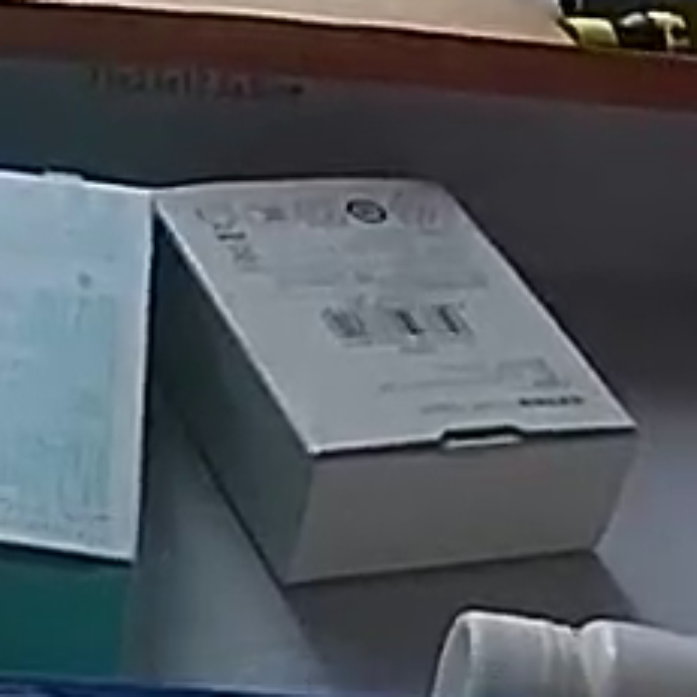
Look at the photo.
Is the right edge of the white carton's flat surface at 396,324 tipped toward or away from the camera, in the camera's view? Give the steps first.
Normal (right, down, forward): [0.22, -0.81, -0.55]
Result: away
